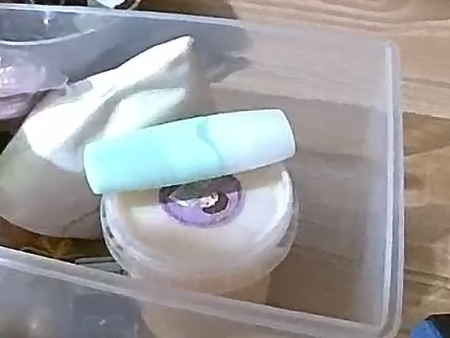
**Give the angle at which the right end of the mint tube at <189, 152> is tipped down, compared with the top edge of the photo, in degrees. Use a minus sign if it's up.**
-11

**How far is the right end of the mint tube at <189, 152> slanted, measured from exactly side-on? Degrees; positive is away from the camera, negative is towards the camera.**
5

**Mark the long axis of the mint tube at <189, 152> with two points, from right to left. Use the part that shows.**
<293, 133> and <85, 172>

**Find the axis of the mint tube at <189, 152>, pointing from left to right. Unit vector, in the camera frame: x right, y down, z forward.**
(0.97, -0.19, 0.14)

